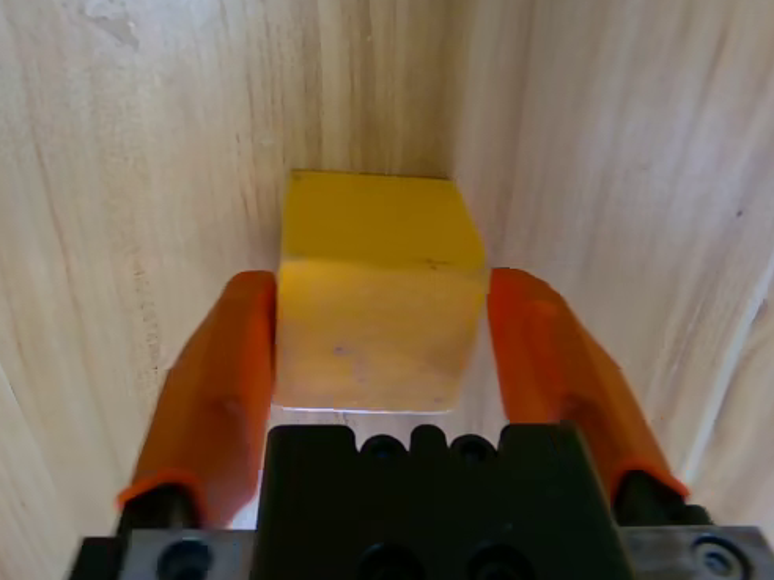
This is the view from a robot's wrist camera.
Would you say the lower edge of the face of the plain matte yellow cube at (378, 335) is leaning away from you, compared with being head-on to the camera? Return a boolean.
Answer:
true
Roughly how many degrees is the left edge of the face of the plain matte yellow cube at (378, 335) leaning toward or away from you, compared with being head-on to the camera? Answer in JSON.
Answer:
{"direction": "toward", "degrees": 3}
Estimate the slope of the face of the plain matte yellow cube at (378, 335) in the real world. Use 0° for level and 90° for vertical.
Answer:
2°
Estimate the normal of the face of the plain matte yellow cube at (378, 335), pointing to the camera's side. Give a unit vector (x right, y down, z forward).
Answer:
x=0.06, y=0.57, z=-0.82
